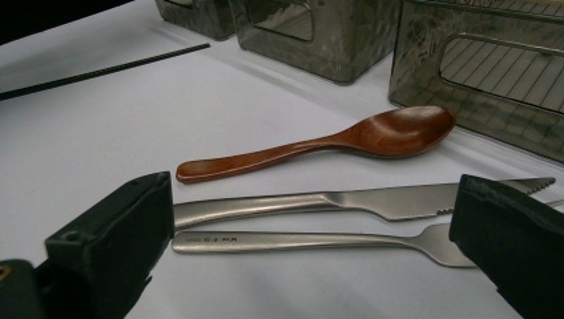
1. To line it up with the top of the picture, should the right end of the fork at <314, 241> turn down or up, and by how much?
0°
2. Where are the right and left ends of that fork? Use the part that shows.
<471, 241> and <172, 241>
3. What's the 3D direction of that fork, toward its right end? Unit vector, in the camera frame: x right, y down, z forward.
(0.99, -0.04, -0.15)
